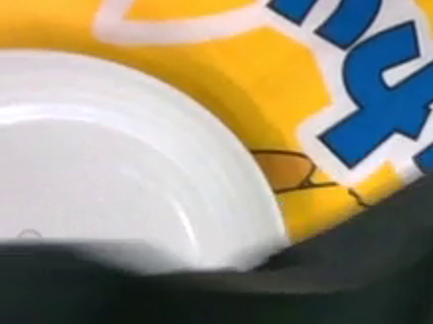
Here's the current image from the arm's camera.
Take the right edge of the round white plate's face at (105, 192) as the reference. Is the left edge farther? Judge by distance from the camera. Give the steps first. Normal (right, down, forward): [-0.19, 0.15, -0.97]
Result: Yes
